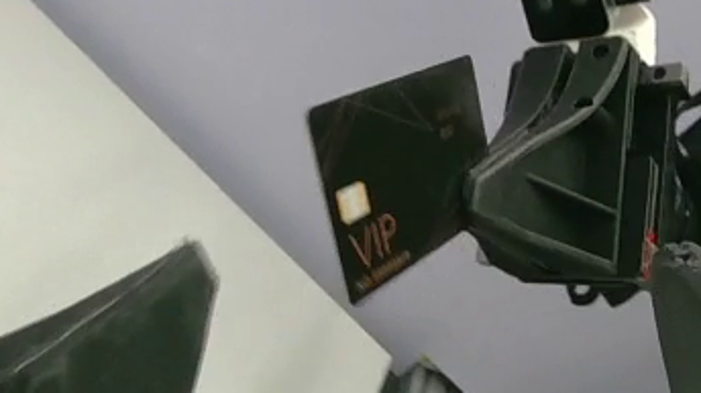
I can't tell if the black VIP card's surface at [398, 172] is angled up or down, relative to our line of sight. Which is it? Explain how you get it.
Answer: Normal (right, down, forward): [0.74, -0.09, -0.67]
Result: Up
